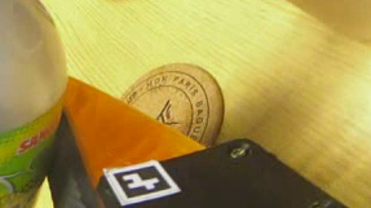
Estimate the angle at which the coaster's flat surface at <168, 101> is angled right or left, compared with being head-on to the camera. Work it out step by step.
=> Normal (right, down, forward): (-0.58, -0.28, -0.76)
Result: Left by 40 degrees
